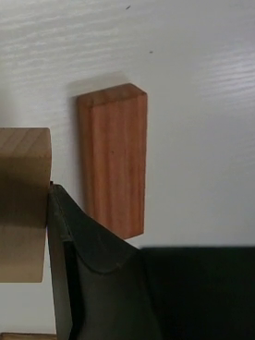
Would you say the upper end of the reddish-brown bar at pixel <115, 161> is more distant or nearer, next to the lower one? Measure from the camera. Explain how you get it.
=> Ends: upper <110, 86>; lower <119, 238>
Axis, lower to upper (right, down, forward): [-0.02, -0.81, -0.59]
Result: nearer
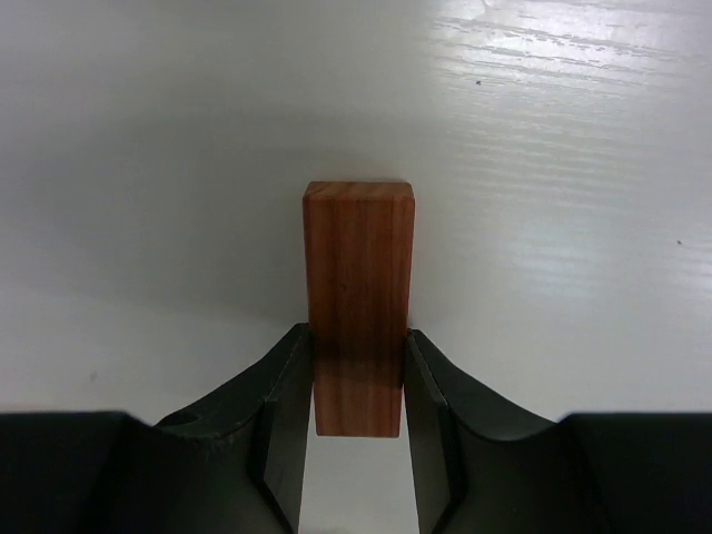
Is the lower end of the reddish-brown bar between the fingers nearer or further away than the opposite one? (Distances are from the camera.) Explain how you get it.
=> Ends: lower <354, 436>; upper <357, 182>
Axis, upper to lower (right, down, forward): [-0.01, 0.89, 0.46]
Result: further away
